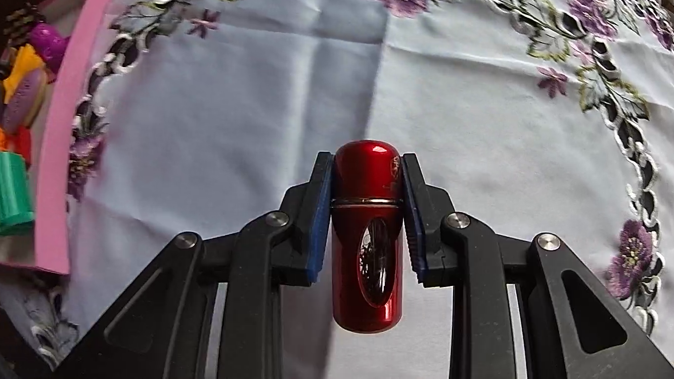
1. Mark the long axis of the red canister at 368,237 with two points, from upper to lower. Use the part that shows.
369,140 and 366,332
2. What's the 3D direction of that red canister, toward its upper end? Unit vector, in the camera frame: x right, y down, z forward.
x=0.04, y=-1.00, z=0.07
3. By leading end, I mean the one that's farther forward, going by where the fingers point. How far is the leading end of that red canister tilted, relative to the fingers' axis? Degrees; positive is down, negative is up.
-51
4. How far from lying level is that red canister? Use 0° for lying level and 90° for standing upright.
8°
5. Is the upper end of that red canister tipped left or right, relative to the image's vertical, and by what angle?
right by 1°
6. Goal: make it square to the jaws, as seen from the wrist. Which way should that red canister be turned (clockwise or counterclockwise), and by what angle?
turn it counterclockwise by 1°
